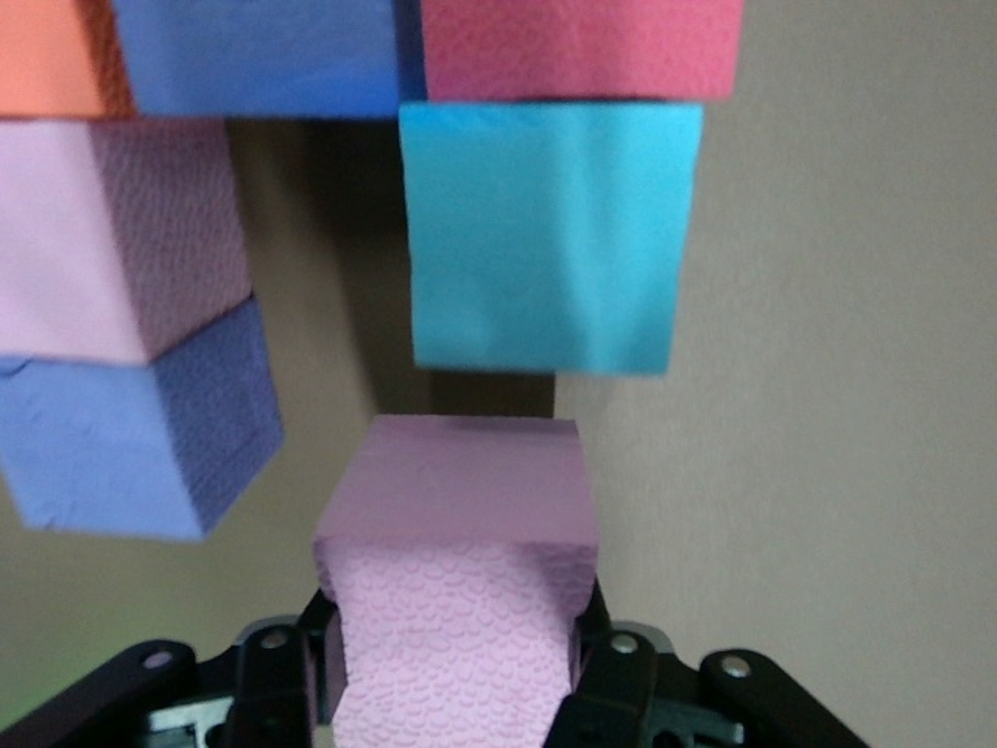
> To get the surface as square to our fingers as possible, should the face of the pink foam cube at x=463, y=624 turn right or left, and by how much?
Turn it right by 1 degree.
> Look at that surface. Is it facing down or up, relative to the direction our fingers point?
Down.
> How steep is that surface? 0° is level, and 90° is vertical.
8 degrees.
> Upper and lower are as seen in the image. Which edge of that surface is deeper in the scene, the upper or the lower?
Lower.
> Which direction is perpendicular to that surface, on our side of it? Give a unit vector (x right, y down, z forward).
x=-0.03, y=0.33, z=-0.94
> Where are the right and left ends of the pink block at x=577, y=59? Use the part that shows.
x=737, y=61 and x=425, y=58
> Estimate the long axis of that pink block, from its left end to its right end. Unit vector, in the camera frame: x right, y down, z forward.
x=0.99, y=0.07, z=-0.12
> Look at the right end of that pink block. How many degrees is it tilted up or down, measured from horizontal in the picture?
Down by 1 degree.
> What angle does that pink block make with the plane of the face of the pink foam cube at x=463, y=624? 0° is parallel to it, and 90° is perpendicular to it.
6 degrees.
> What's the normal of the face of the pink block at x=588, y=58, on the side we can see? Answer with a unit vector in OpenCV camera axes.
x=-0.14, y=0.43, z=-0.89
